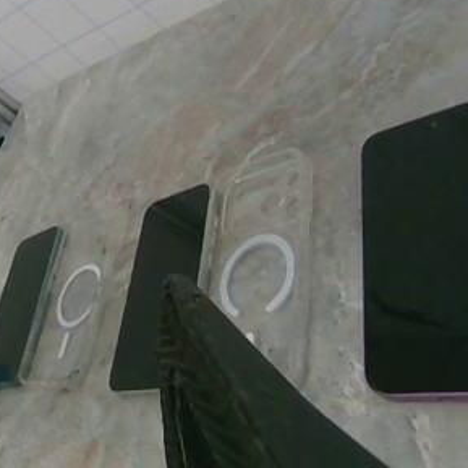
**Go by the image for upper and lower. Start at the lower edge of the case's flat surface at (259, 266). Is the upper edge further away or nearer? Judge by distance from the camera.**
further away

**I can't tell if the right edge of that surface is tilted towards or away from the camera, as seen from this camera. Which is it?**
towards the camera

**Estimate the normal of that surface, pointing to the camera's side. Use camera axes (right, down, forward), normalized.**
x=-0.63, y=-0.46, z=-0.63

